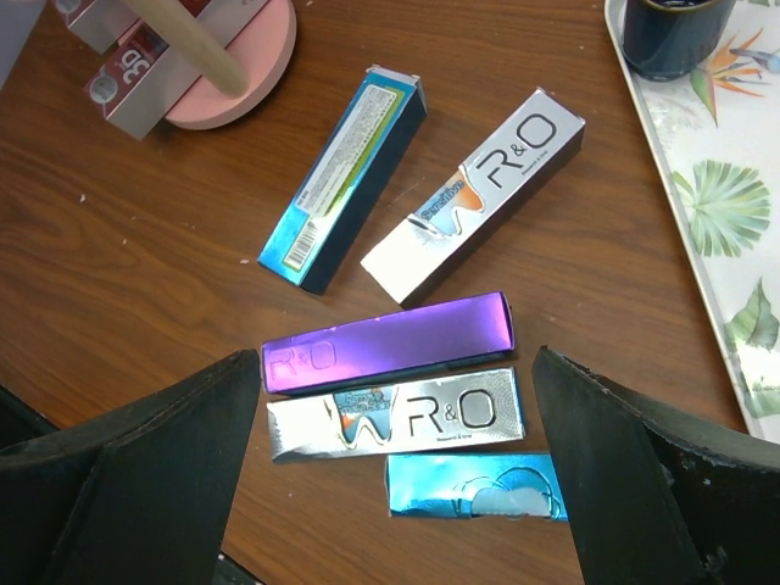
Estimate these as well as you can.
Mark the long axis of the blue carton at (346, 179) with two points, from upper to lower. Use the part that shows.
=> (406, 70) and (290, 282)
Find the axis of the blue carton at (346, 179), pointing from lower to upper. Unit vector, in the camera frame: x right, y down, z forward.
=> (0.47, -0.88, 0.02)
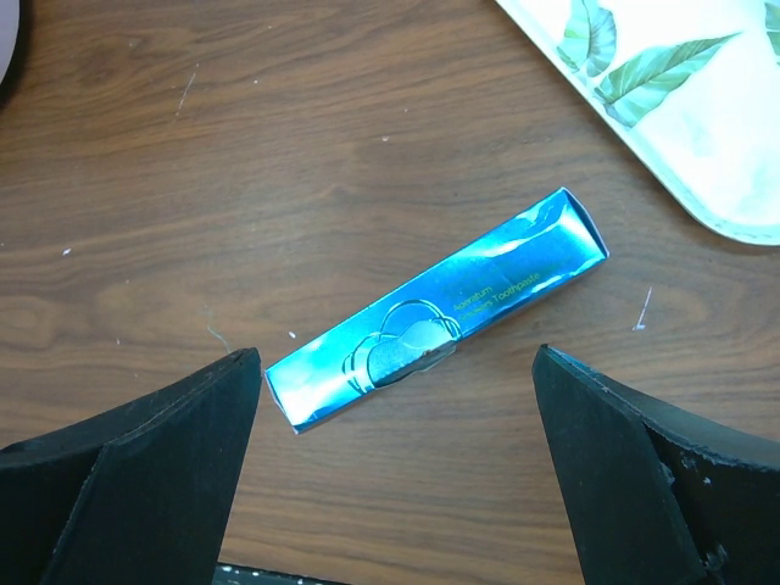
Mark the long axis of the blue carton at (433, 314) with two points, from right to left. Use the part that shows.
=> (590, 218) and (280, 408)
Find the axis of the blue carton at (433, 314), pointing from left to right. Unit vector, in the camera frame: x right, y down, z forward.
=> (0.81, -0.52, -0.27)
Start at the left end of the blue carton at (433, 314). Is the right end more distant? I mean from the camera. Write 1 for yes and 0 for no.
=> 0
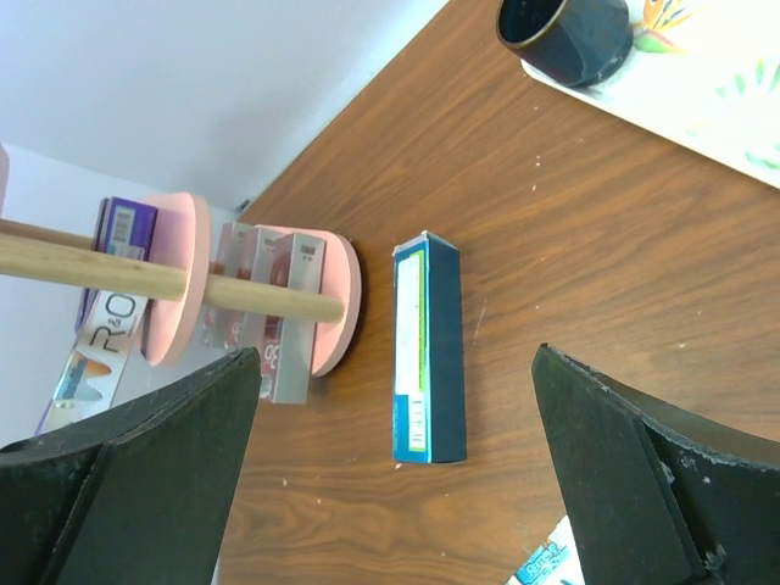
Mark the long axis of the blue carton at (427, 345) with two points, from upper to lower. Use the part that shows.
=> (423, 232) and (430, 462)
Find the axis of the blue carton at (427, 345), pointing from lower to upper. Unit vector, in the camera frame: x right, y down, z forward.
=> (-0.01, -0.96, 0.28)
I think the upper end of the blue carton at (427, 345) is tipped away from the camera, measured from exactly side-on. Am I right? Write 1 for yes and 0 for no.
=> 1
